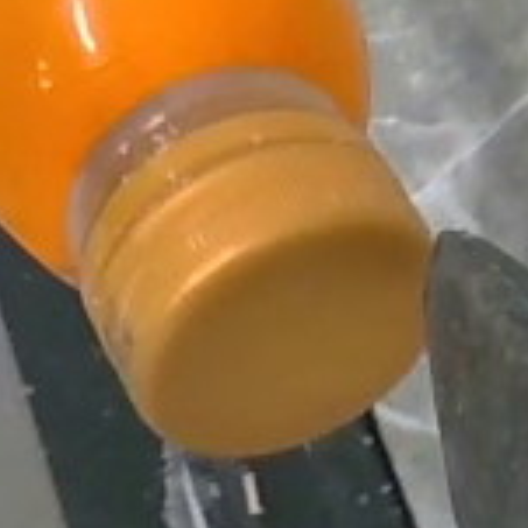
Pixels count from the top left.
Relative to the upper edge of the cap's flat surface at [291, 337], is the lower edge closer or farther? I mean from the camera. farther
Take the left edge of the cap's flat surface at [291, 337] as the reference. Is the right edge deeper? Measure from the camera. yes
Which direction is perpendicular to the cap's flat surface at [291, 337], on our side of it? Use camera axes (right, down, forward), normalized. [0.38, 0.59, -0.71]
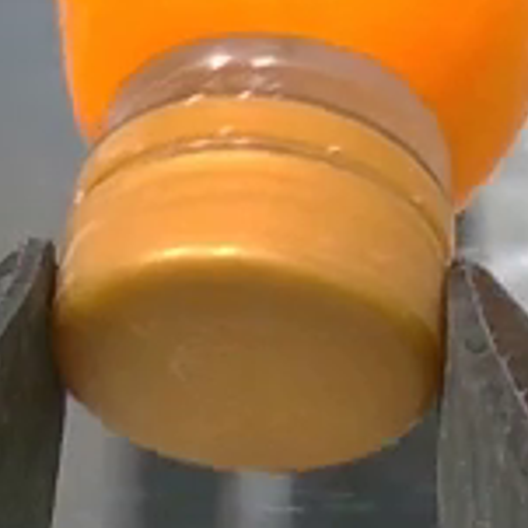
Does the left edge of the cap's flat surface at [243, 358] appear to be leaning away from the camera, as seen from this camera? yes
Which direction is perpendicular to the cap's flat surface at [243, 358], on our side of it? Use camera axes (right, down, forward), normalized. [-0.08, 0.71, -0.70]
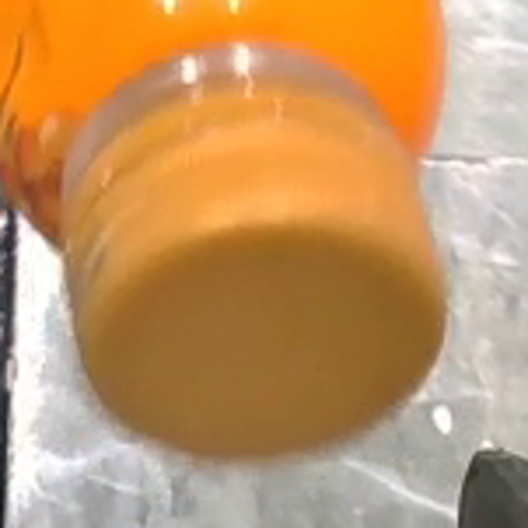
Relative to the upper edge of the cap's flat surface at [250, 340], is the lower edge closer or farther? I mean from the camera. farther
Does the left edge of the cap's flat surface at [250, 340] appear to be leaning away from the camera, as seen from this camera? no
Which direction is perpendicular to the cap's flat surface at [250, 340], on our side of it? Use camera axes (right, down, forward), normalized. [0.20, 0.62, -0.76]
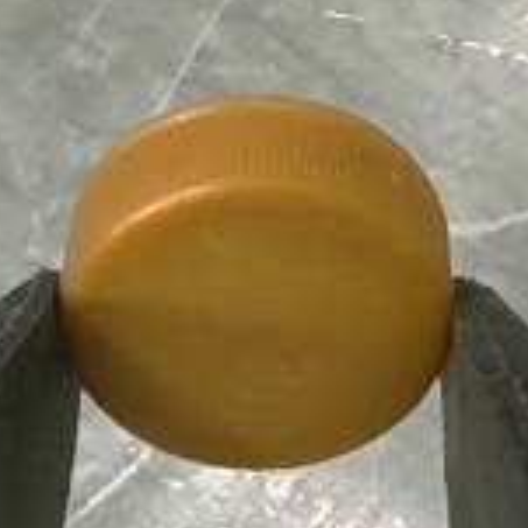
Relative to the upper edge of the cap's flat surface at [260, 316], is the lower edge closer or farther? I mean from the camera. farther
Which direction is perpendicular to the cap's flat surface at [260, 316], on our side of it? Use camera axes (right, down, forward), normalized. [-0.07, 0.57, -0.82]
